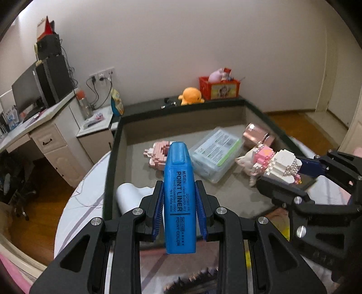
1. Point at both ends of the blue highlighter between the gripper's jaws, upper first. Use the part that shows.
177,141 and 182,253
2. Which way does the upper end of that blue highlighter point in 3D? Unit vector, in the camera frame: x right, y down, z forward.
x=-0.05, y=-0.82, z=0.57
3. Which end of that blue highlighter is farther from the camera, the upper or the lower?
upper
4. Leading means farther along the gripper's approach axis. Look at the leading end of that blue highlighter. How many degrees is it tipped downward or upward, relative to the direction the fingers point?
up by 40 deg
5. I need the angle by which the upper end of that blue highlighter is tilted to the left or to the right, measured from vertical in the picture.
left by 3 deg
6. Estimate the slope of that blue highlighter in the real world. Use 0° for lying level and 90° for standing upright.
11 deg
